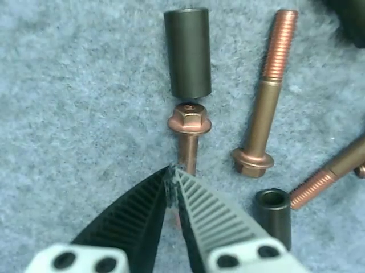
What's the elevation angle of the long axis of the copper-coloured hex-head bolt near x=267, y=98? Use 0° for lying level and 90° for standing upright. 5°
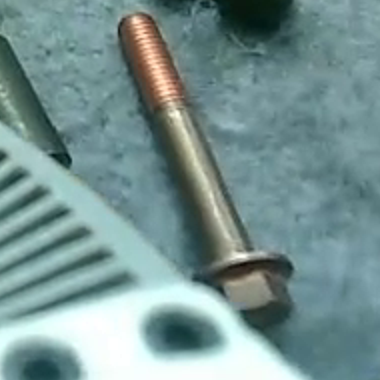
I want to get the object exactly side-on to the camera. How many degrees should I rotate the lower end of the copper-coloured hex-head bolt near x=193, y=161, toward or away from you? turn it away from me by 30°
